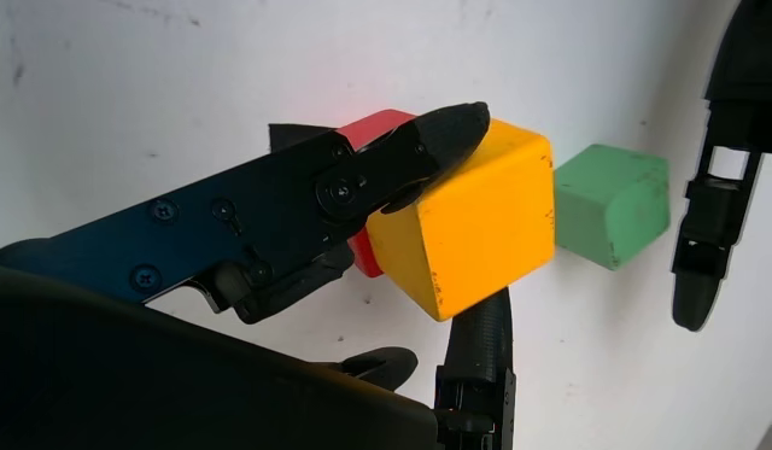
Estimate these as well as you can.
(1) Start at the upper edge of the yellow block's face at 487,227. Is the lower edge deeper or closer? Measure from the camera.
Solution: deeper
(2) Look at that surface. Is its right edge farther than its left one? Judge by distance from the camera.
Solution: yep
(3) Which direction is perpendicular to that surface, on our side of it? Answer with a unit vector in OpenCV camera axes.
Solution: [0.45, 0.28, -0.85]
